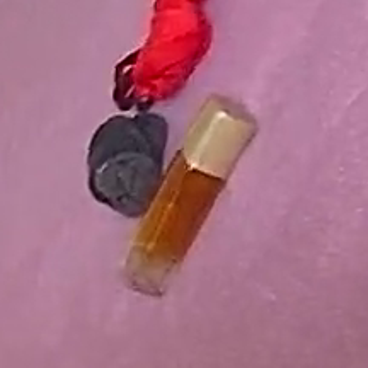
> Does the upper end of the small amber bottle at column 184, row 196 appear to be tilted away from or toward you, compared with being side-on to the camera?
Toward
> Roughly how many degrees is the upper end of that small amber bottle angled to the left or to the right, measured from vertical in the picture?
28° right
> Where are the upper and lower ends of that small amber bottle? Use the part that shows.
column 235, row 105 and column 138, row 289
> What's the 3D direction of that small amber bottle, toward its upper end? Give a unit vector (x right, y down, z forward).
x=0.43, y=-0.79, z=-0.42
